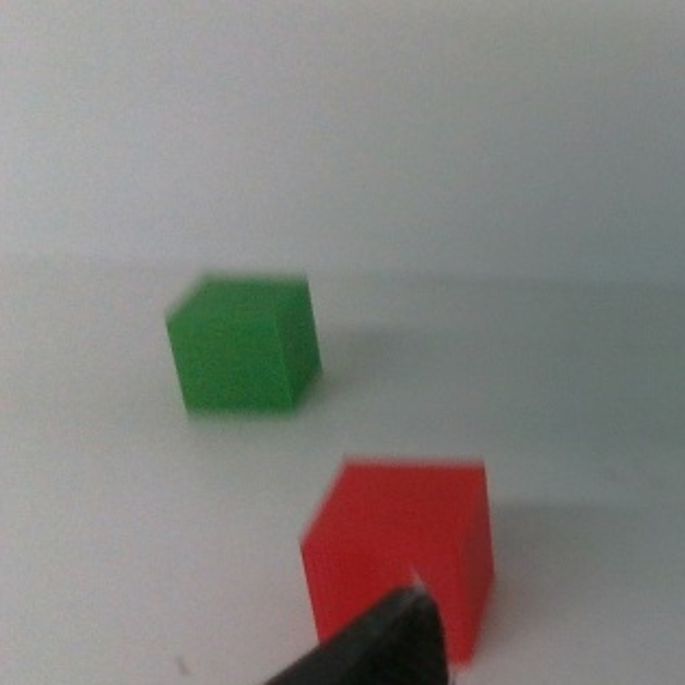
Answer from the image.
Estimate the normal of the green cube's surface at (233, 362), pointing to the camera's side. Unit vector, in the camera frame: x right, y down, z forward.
(-0.22, 0.54, -0.81)
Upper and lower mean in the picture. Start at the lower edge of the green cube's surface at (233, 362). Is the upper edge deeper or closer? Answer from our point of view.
Closer.
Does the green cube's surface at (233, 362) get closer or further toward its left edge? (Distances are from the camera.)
Further.
